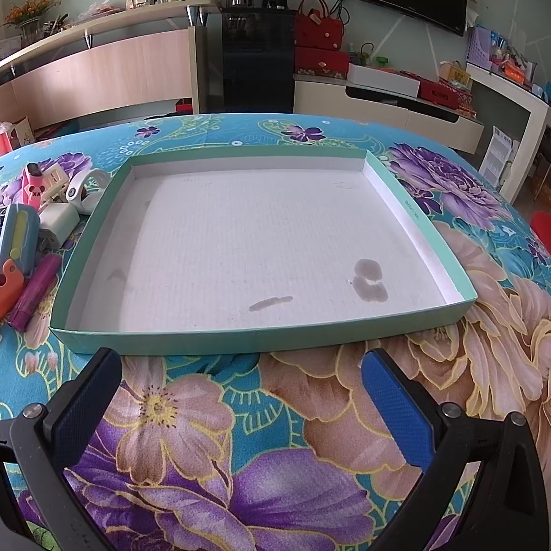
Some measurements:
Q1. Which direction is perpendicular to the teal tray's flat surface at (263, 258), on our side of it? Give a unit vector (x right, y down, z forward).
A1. [0.07, -0.65, -0.76]

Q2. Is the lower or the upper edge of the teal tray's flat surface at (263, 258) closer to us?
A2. Lower.

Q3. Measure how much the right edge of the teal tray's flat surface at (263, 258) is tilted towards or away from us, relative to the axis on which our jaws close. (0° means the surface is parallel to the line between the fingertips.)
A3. 1° towards.

